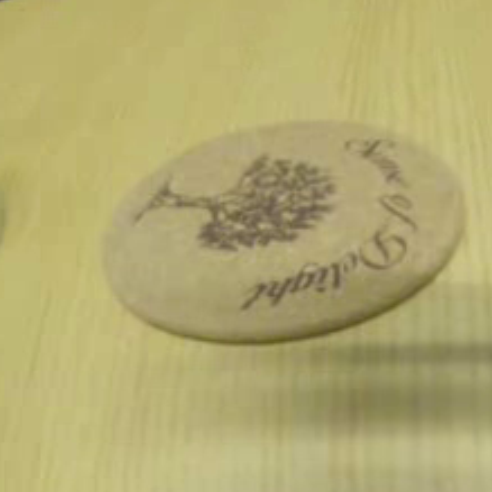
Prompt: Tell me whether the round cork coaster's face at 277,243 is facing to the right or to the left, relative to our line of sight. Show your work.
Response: Normal (right, down, forward): (-0.18, -0.68, -0.71)
Result: left

